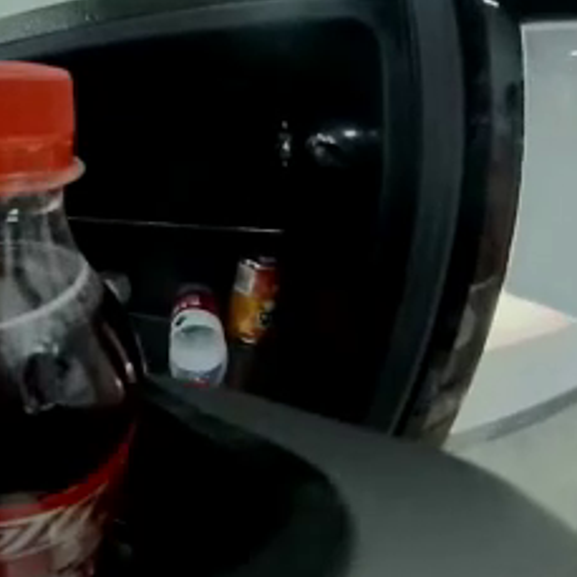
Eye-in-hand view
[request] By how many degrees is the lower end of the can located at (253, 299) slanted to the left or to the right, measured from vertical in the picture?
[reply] Left by 11 degrees.
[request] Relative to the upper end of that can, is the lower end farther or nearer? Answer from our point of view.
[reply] Farther.
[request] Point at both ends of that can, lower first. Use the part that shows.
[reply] (243, 342) and (260, 256)
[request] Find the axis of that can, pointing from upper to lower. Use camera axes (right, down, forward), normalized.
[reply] x=-0.19, y=0.90, z=0.38
